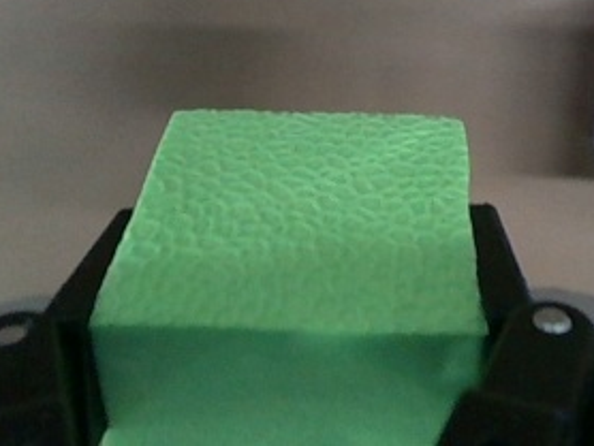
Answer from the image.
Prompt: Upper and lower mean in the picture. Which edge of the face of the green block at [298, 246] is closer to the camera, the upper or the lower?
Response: Lower.

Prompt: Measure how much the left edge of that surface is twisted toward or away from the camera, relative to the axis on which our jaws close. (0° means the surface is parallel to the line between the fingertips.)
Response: Toward by 1°.

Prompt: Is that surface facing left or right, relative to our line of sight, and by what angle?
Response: Left by 3°.

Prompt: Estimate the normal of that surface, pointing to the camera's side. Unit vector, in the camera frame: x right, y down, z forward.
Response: (-0.04, -0.78, -0.63)

